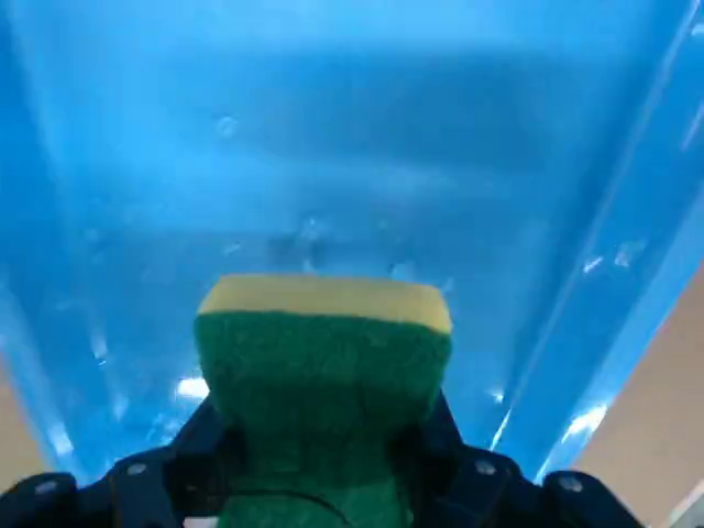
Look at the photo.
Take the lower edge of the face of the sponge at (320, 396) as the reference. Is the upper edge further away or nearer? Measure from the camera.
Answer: nearer
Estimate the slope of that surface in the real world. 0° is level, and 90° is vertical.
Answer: 8 degrees
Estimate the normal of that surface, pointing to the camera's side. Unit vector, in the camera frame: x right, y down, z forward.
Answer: (-0.01, 0.40, -0.92)
